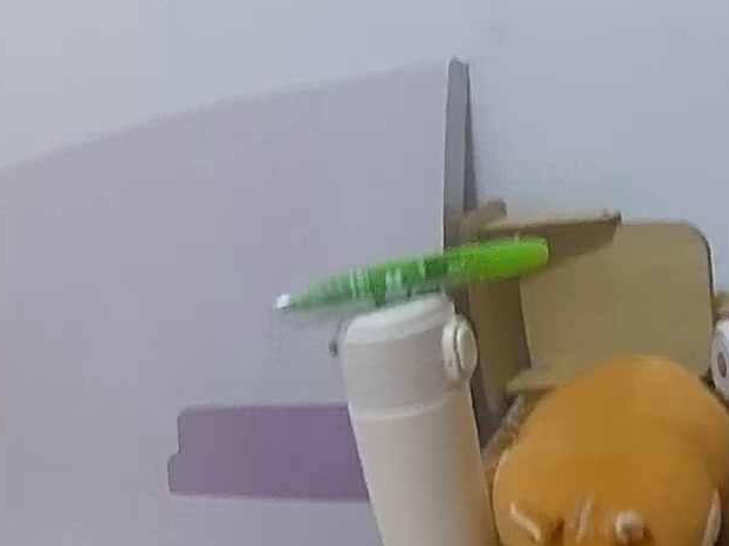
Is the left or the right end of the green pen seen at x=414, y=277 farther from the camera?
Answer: Right
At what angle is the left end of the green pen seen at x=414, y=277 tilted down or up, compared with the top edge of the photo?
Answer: Down by 11 degrees
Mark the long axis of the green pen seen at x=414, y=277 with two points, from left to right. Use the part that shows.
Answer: x=278, y=307 and x=552, y=252
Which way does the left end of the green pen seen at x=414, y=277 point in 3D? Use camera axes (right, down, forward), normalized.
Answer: [-0.98, 0.17, -0.08]
